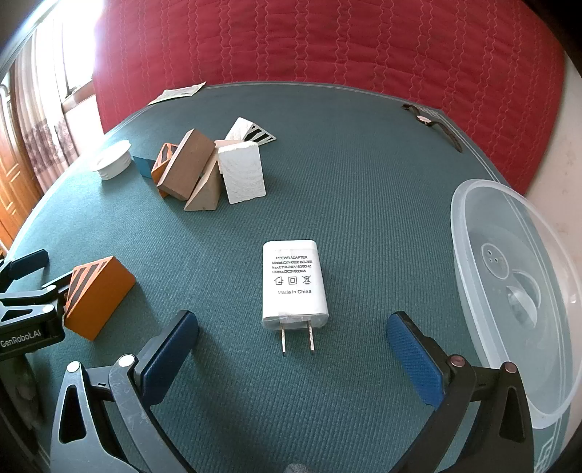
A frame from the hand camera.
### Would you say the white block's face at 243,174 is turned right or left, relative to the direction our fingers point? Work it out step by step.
Normal (right, down, forward): [0.29, 0.44, -0.85]
Fingers: [0.00, -0.21, 0.98]
Result: right

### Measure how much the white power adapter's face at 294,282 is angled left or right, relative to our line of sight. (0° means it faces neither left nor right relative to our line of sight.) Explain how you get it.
Normal (right, down, forward): [0.01, -0.63, -0.77]
Result: right by 2°

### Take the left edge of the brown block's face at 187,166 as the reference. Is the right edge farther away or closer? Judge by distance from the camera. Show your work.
Normal (right, down, forward): [0.76, 0.01, -0.65]
Result: farther away

